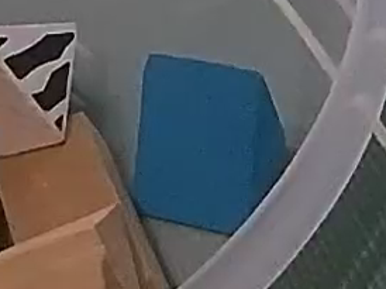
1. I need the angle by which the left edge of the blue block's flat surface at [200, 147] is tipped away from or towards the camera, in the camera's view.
away by 24 degrees
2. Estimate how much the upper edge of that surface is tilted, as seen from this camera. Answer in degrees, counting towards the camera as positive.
0
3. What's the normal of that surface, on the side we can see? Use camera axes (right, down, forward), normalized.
[-0.41, 0.00, -0.91]
